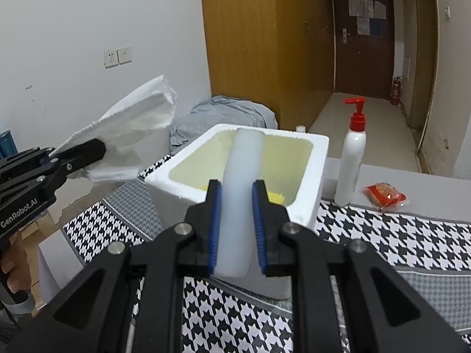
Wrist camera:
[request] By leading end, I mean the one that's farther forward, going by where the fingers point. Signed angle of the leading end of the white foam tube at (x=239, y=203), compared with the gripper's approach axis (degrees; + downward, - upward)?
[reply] -41
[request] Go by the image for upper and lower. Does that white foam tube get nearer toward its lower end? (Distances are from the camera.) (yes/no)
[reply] yes
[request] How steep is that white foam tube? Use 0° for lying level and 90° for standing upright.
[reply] 30 deg
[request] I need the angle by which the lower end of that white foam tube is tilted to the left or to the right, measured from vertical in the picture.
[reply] to the left by 5 deg
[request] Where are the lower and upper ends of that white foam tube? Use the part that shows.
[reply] (x=232, y=277) and (x=245, y=128)
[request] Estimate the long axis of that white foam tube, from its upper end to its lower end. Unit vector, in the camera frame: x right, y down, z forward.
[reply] x=-0.09, y=0.92, z=-0.37
